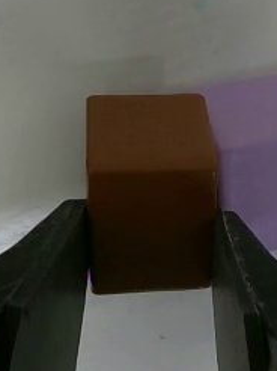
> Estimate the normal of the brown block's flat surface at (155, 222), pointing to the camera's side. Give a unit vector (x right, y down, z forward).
(0.09, 0.46, -0.88)
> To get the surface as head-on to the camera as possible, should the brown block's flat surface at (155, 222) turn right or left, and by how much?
turn it 8 degrees left
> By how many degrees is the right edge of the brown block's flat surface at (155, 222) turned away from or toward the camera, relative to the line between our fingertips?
8 degrees away
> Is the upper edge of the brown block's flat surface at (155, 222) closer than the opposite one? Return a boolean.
true
